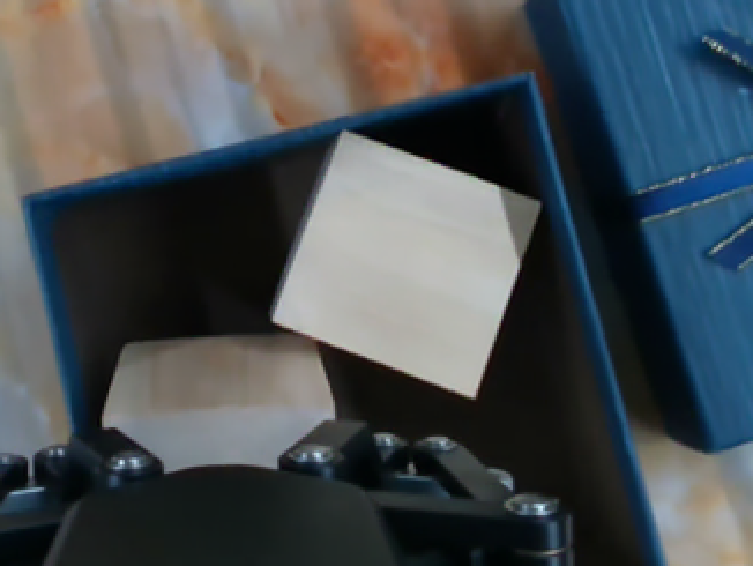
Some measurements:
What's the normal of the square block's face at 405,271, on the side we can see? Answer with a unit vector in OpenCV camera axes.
[0.10, 0.01, -0.99]
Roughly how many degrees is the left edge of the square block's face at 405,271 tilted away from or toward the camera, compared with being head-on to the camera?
toward the camera by 7 deg
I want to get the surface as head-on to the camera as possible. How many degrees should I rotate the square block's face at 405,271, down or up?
0 deg
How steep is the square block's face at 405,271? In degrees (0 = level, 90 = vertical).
2 deg
